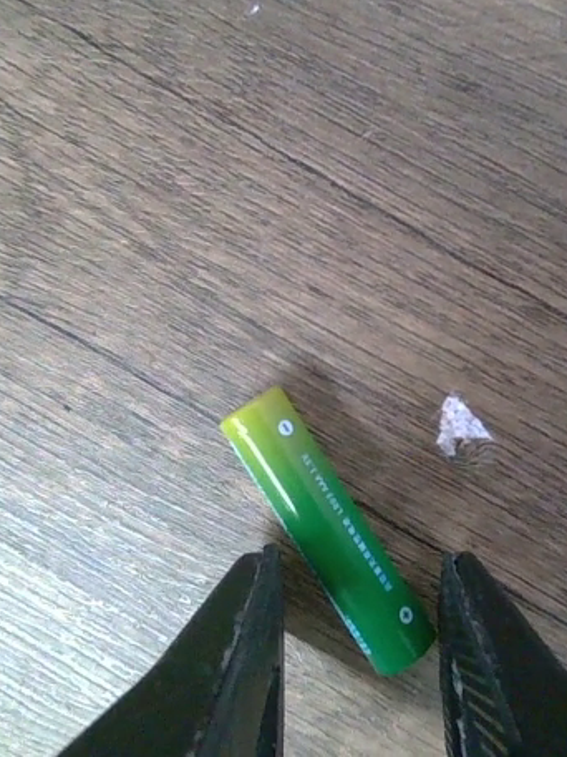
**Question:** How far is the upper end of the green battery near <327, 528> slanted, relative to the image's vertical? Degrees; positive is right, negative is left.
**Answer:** -31

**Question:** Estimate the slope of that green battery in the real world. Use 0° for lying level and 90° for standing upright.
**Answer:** 1°

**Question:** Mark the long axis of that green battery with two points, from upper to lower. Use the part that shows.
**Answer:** <251, 400> and <411, 666>

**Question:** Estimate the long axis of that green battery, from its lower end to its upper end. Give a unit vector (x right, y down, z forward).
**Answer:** [-0.51, -0.86, 0.06]

